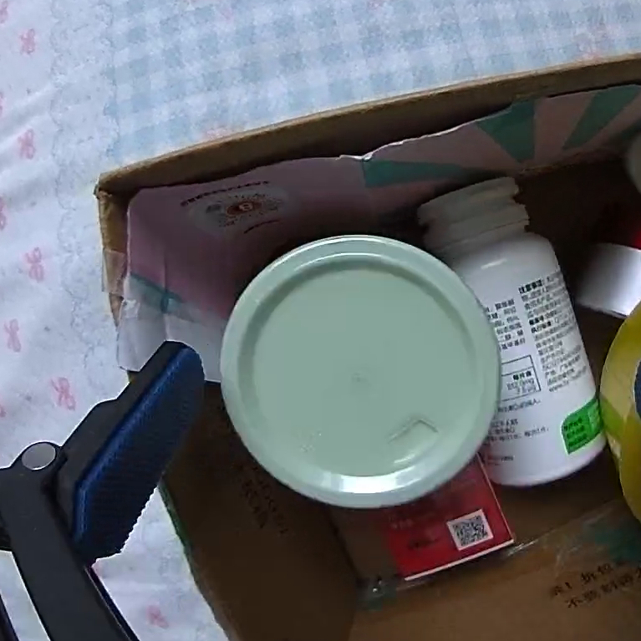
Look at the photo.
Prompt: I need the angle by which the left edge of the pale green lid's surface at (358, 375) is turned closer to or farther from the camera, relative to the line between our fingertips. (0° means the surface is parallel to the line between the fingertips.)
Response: 5° closer

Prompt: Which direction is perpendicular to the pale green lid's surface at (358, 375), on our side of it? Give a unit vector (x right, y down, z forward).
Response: x=-0.09, y=0.05, z=-0.99

